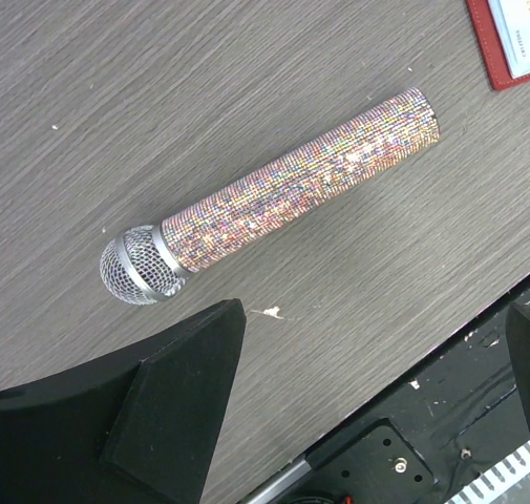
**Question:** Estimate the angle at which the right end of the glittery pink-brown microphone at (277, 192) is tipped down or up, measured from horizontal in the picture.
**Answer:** Up by 30 degrees.

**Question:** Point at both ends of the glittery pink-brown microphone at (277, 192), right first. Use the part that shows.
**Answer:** (430, 105) and (108, 289)

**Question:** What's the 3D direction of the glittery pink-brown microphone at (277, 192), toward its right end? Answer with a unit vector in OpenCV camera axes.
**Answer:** [0.85, -0.50, -0.17]

